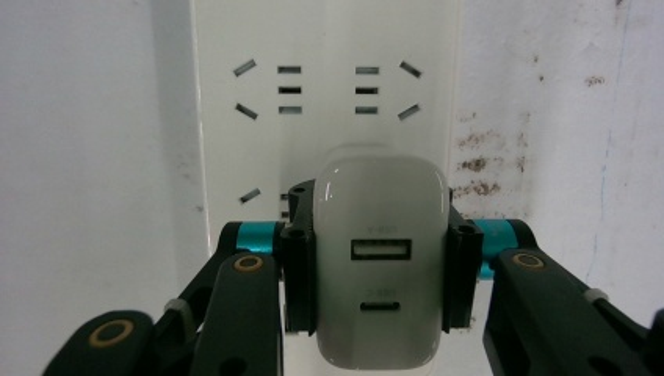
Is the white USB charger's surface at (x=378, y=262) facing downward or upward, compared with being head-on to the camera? Downward.
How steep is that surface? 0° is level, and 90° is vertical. 4°.
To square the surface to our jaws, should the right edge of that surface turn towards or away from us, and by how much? 0°.
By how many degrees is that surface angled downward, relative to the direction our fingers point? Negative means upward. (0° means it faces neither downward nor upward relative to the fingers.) -9
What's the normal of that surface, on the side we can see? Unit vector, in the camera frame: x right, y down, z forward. [0.00, 0.15, -0.99]
